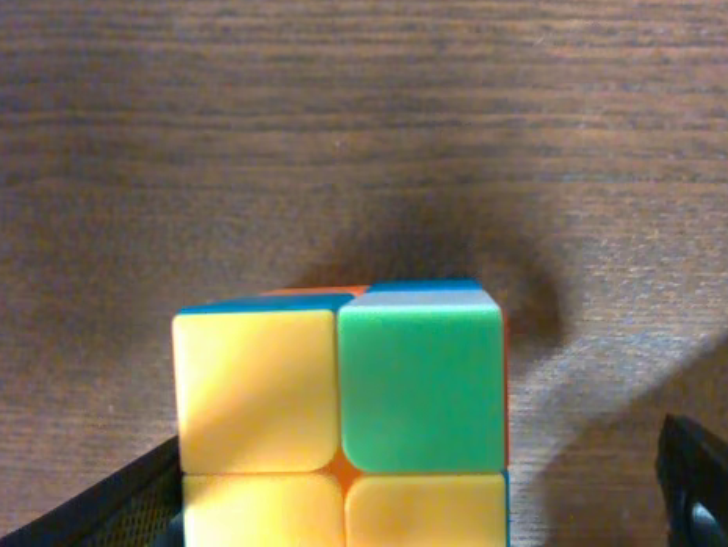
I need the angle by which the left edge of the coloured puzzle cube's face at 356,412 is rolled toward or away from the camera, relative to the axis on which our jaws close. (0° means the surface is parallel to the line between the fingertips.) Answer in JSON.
{"direction": "none", "degrees": 0}
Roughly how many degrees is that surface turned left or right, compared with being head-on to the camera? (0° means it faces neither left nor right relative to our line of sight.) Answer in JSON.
{"direction": "left", "degrees": 9}
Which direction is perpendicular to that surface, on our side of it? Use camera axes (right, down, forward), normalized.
(-0.13, 0.06, -0.99)
